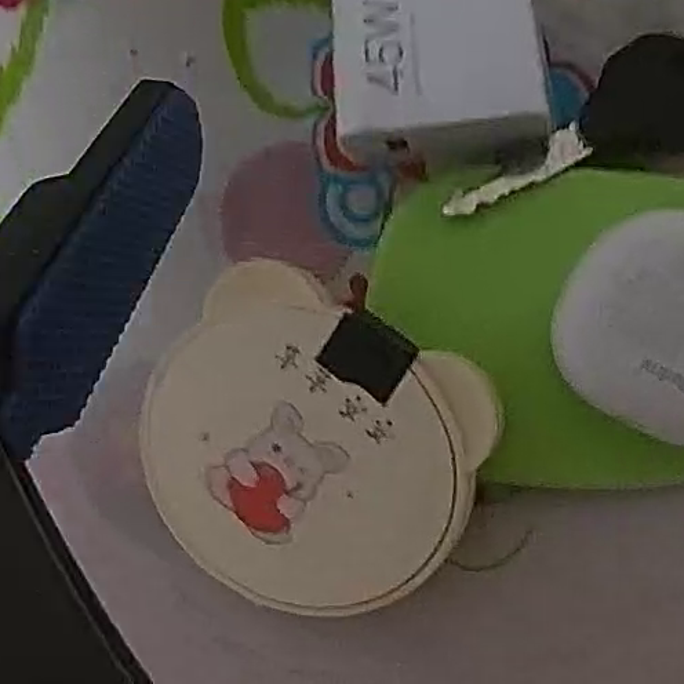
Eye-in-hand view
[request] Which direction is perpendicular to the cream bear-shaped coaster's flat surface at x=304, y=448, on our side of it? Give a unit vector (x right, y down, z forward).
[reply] [-0.33, 0.02, -0.94]
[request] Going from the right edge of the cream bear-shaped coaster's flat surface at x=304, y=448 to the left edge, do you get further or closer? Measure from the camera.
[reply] Further.
